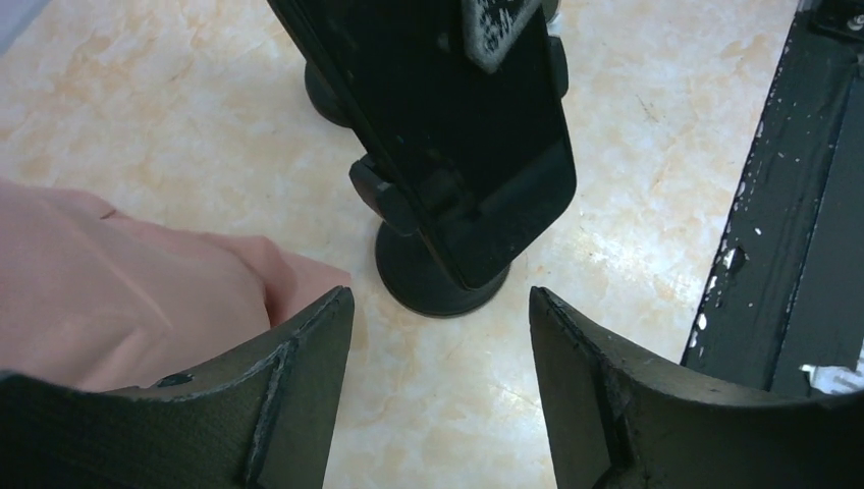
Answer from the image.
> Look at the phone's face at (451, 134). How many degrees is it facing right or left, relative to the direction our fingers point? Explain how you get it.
Normal (right, down, forward): [0.52, 0.41, -0.75]
Fingers: [0.01, -0.76, 0.65]
Result: Right by 34°.
